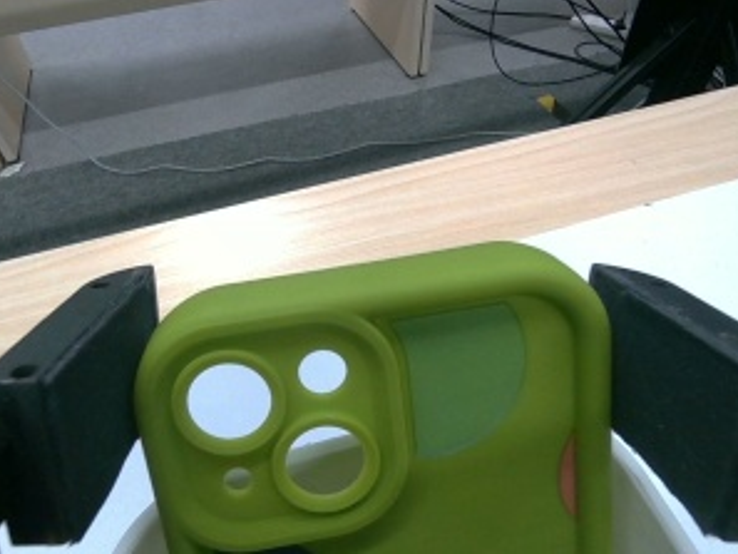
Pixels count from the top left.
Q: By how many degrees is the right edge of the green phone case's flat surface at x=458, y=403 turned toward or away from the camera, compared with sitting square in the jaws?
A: away by 3°
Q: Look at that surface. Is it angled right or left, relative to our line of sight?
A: right
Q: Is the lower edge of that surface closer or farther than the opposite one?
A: farther
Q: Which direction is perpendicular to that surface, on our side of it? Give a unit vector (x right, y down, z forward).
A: (0.13, 0.17, -0.98)
